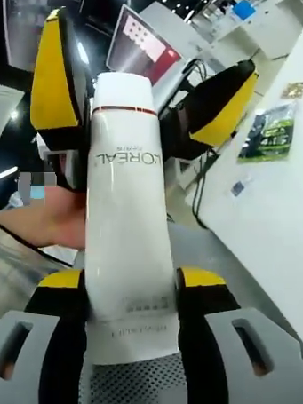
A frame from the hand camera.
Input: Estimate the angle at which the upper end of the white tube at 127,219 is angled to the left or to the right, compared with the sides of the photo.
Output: 3 degrees left.
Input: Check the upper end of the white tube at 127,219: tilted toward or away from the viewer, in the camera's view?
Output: Away.
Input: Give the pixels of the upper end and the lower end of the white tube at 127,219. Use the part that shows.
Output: 122,72 and 135,364
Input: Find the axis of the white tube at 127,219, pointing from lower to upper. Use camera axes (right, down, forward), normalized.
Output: [-0.07, -0.98, 0.16]
